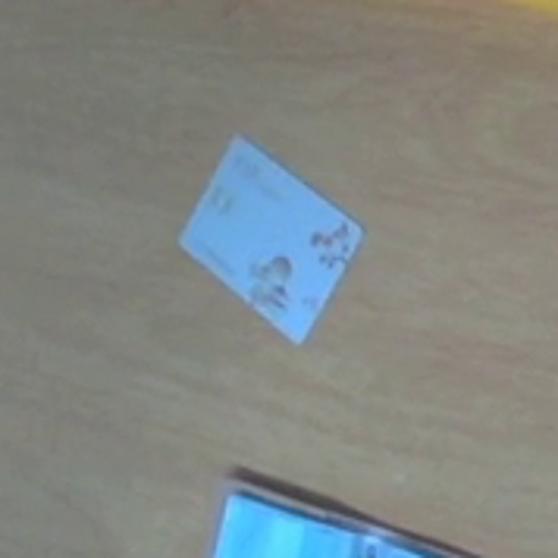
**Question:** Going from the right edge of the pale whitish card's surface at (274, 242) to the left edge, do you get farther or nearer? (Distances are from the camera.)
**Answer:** farther

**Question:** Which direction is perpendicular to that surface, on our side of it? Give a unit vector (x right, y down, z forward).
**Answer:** x=-0.67, y=-0.17, z=-0.72

